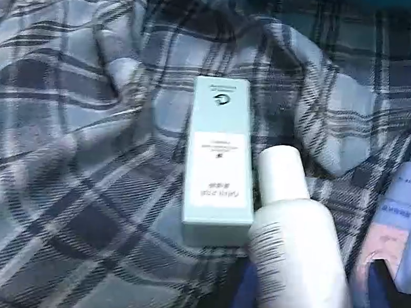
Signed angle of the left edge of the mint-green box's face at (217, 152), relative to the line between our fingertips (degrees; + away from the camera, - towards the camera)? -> -11
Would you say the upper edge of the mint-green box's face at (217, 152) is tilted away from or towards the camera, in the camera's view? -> Away from the camera
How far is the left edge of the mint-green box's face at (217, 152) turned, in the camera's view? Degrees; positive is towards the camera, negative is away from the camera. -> -3
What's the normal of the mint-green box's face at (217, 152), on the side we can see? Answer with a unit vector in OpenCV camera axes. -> (-0.07, -0.57, -0.82)
